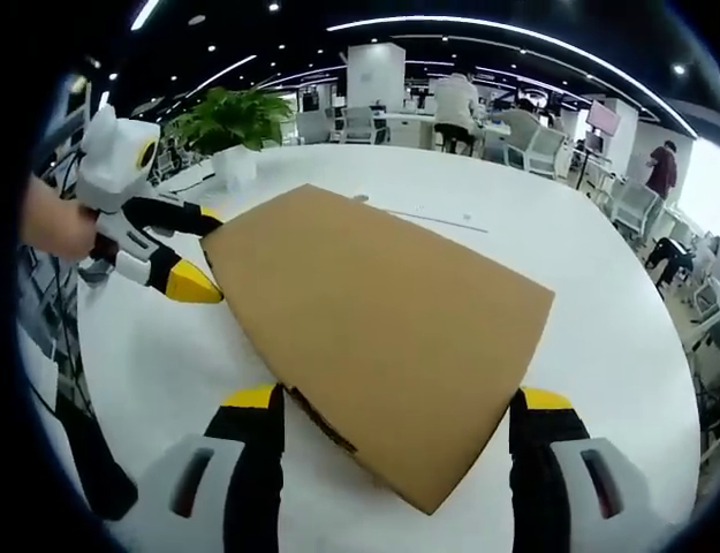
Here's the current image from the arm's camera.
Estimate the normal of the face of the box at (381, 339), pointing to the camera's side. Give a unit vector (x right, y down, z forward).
[-0.09, -0.72, -0.68]
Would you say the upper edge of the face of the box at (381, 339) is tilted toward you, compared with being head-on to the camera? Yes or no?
No
